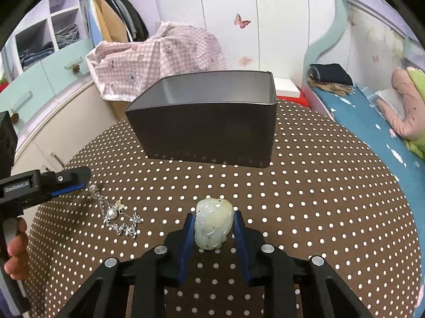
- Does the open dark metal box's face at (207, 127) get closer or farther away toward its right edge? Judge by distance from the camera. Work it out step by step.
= Normal (right, down, forward): [-0.24, 0.72, -0.66]
Result: Closer
